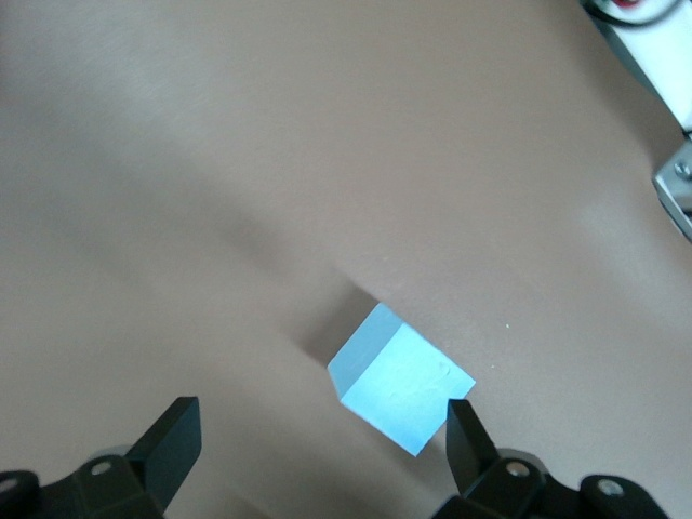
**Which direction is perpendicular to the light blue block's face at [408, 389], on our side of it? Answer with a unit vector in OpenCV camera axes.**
(0.16, 0.10, -0.98)

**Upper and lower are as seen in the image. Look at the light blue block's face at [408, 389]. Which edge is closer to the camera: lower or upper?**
Upper.

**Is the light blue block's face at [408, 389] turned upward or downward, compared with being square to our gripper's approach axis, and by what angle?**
2 deg down.

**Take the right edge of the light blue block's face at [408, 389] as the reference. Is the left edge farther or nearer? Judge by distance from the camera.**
Nearer.

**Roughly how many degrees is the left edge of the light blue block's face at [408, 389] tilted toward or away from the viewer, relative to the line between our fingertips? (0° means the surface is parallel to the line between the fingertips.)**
10 deg toward.

